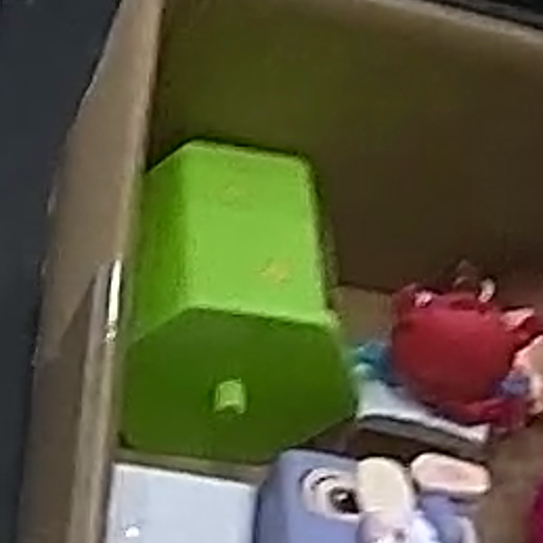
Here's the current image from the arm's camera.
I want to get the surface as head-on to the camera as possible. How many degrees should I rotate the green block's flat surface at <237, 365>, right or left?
Turn it 6 degrees left
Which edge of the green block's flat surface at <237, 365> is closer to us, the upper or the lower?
Upper
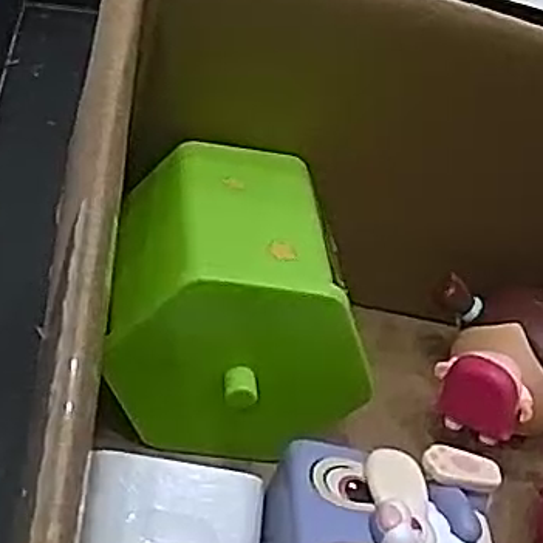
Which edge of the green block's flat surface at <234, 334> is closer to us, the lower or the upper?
Upper
